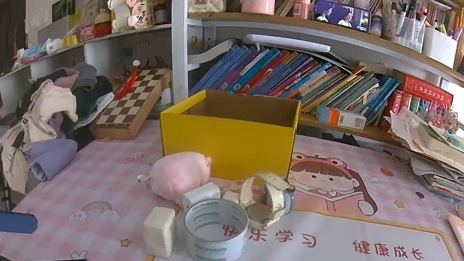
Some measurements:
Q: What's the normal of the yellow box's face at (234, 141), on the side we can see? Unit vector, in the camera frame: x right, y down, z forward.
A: (-0.28, 0.35, -0.89)
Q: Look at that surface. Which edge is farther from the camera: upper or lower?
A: the lower edge
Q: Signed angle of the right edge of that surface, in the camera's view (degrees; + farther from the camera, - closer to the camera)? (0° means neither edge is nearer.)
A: -17
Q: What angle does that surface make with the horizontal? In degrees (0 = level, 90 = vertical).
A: 90 degrees
